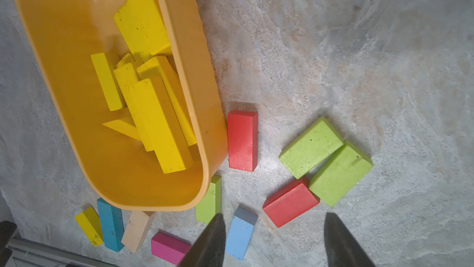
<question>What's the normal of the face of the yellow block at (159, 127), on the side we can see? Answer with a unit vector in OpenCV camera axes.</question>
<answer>x=-0.41, y=0.36, z=-0.84</answer>
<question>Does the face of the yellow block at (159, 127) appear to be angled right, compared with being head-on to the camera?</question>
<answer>No.</answer>
